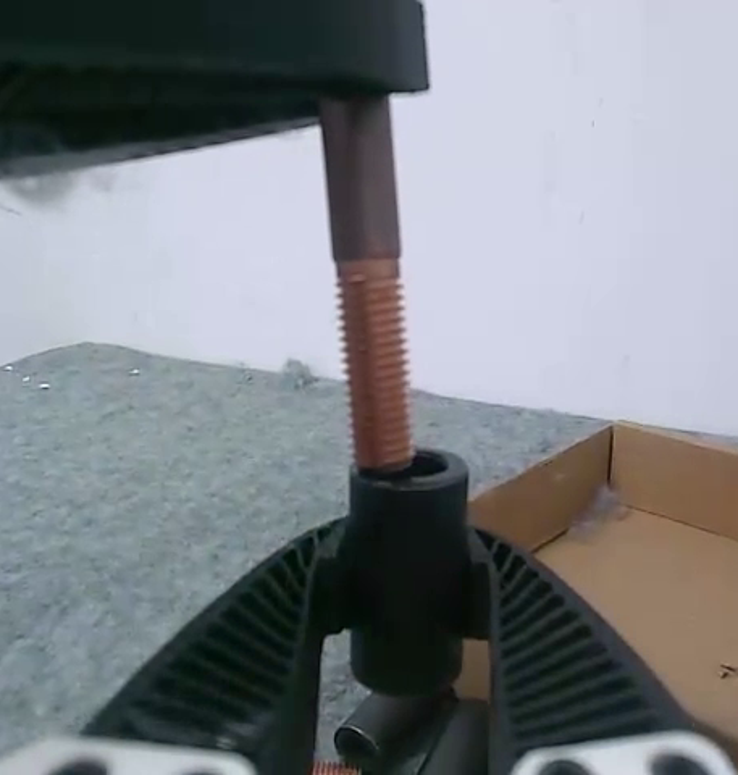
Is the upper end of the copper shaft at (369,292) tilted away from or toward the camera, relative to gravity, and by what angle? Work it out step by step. Ends: upper (351,99); lower (386,471)
Axis, lower to upper (right, down, forward): [-0.09, -0.97, -0.21]
Up: [-0.06, -0.95, -0.31]
Result: 5° away.
